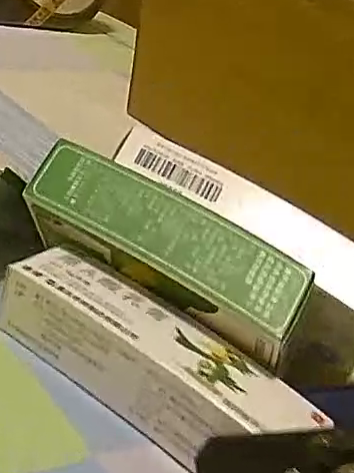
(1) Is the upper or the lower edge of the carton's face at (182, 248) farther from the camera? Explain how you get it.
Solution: Normal (right, down, forward): x=0.07, y=-0.54, z=-0.84
Result: upper
